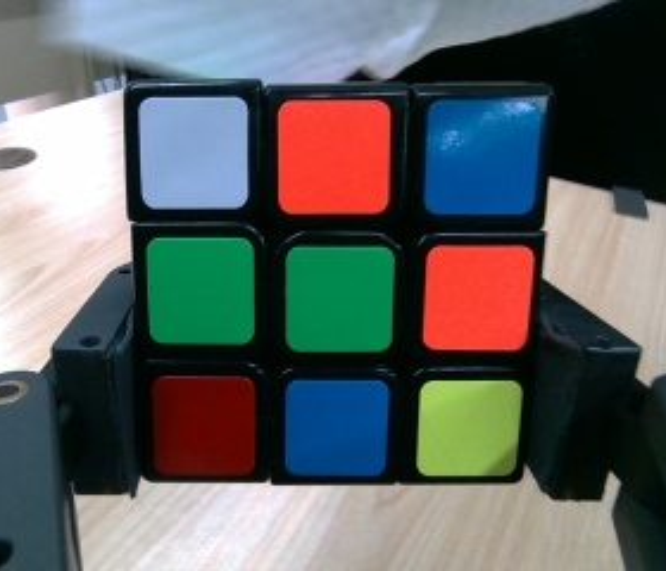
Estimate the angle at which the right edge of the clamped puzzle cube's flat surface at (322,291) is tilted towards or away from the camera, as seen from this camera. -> 4 deg away from the camera
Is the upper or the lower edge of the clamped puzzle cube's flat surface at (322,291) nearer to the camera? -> the upper edge
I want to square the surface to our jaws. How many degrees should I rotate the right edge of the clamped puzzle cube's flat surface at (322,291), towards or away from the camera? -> turn it 3 deg away from the camera
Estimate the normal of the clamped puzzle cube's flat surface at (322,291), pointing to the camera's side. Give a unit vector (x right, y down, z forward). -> [0.09, 0.18, -0.98]
